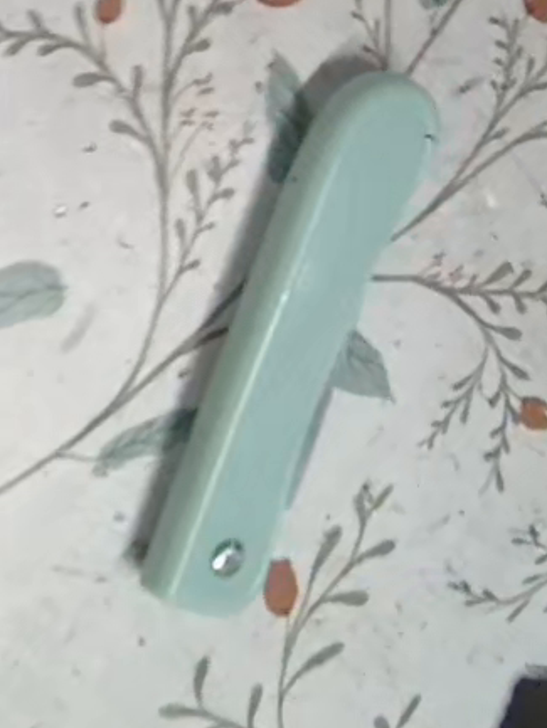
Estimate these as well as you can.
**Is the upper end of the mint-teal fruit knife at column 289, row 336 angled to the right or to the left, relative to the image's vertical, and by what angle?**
21 deg right

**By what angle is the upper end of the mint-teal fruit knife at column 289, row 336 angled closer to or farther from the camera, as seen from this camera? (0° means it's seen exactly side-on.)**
6 deg closer

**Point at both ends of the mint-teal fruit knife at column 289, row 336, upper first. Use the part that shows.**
column 389, row 70 and column 186, row 611

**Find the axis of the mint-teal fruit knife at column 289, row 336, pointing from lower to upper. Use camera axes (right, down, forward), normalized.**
(0.38, -0.92, -0.12)

